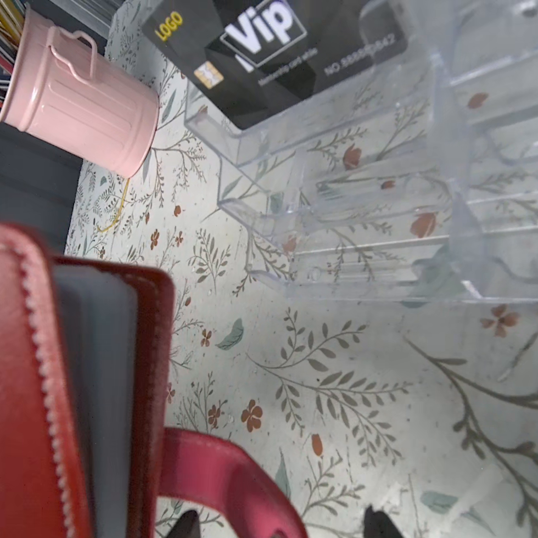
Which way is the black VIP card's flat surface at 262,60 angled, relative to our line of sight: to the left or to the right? Left
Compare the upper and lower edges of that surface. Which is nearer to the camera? Upper
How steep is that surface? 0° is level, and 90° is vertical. 78°
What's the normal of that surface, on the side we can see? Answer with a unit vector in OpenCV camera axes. (-0.30, 0.89, -0.33)
